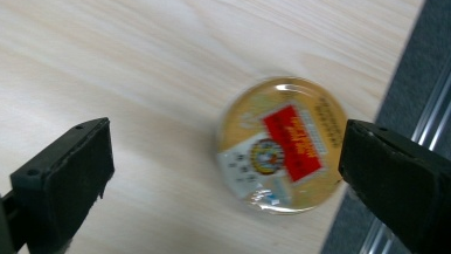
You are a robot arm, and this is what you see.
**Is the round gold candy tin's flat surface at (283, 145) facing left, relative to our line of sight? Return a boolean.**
False

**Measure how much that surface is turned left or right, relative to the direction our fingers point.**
4 degrees right.

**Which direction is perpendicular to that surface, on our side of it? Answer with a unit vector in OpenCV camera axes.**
x=0.16, y=0.05, z=-0.99

